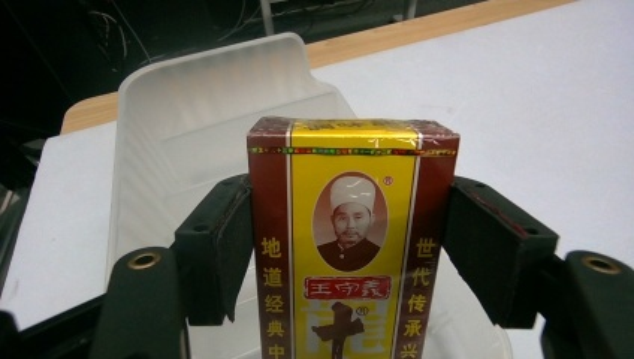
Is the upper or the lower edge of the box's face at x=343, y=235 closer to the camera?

The upper edge.

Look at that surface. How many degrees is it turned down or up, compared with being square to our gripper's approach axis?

Up by 1 degree.

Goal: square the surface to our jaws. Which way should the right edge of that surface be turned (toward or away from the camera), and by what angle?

0 degrees.

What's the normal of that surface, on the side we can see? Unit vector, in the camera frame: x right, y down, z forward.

(0.01, 0.29, -0.96)

